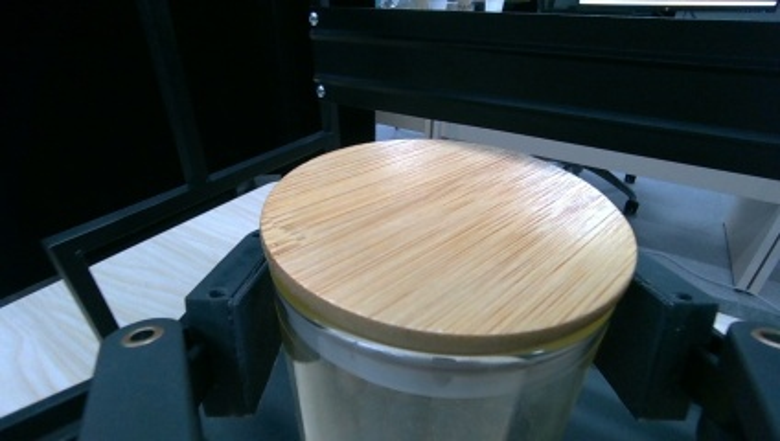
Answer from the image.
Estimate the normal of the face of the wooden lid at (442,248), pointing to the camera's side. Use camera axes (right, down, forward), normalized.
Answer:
(0.03, -0.82, -0.56)
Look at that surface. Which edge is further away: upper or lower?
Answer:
Upper.
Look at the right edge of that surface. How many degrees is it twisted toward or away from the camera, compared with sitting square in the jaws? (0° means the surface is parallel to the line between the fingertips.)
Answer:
Away by 1°.
